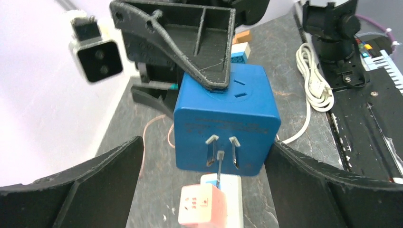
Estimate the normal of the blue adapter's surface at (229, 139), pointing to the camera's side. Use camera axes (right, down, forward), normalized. (-0.09, 0.60, -0.79)
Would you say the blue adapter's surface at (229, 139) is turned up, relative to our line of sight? no
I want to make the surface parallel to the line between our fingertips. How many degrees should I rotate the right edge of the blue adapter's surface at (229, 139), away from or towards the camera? turn it 5° away from the camera
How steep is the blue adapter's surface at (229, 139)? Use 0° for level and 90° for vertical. 77°
